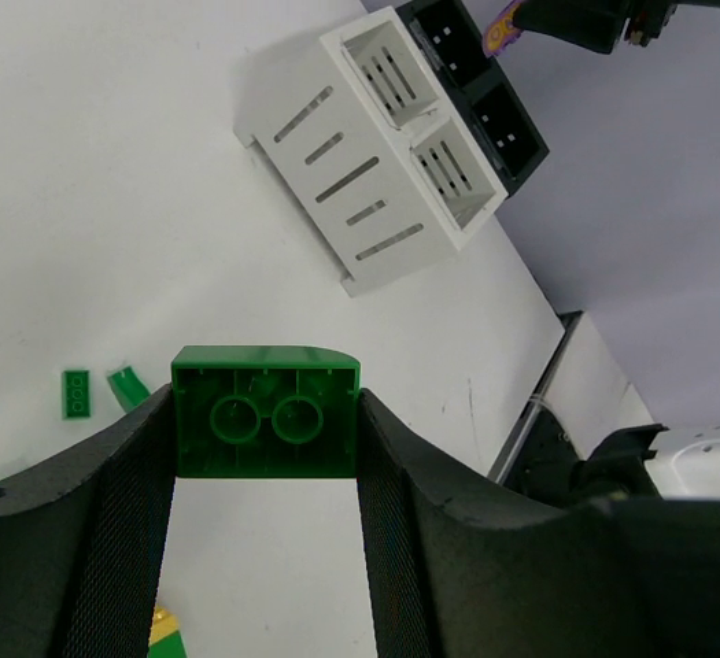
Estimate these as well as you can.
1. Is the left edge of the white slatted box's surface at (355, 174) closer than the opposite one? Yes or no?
no
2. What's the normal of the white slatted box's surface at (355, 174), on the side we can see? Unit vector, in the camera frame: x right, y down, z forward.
(-0.51, 0.57, -0.65)
